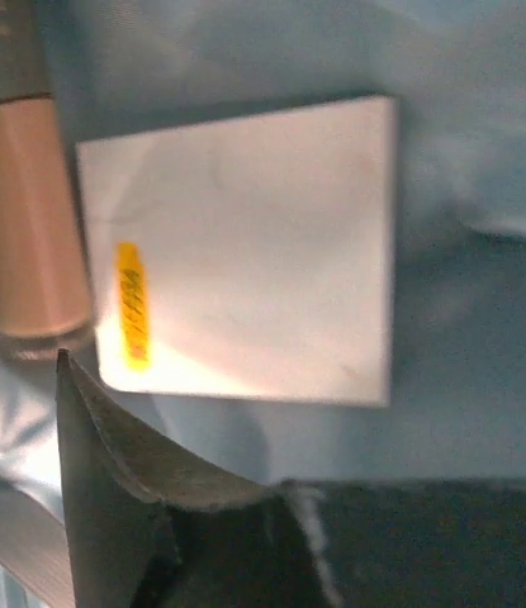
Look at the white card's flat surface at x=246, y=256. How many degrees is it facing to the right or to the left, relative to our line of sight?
right by 1 deg
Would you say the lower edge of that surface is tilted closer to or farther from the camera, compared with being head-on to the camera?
farther
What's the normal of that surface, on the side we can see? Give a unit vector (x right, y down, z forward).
x=0.03, y=0.22, z=-0.97
